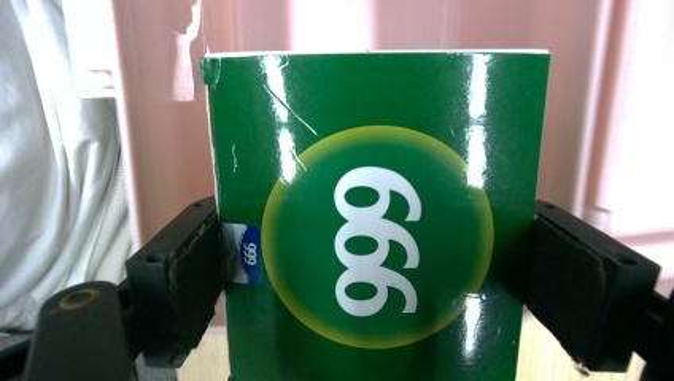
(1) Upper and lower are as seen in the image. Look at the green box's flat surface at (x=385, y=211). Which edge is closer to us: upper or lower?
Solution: the upper edge
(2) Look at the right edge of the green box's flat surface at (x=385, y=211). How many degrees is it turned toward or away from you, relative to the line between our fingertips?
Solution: 2° toward me
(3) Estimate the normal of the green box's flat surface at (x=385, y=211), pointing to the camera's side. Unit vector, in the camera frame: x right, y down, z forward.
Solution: [-0.03, 0.20, -0.98]
